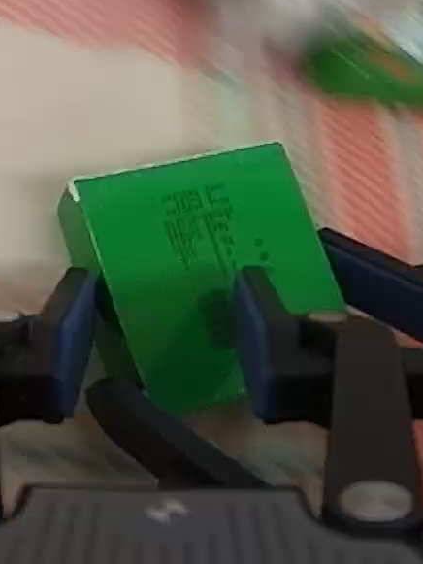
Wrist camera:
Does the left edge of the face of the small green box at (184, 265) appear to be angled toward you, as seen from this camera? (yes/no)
Yes.
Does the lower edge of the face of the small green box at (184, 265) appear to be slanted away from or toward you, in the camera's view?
Toward.
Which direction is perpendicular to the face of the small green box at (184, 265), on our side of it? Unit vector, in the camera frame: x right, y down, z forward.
[0.29, -0.18, -0.94]
